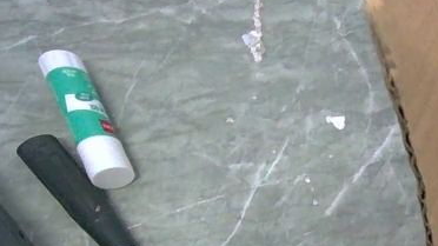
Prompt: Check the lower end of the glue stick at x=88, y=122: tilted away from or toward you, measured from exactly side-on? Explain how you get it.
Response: Ends: lower x=117, y=187; upper x=55, y=49
Axis, upper to lower (right, down, forward): [0.30, 0.74, -0.60]
Result: toward

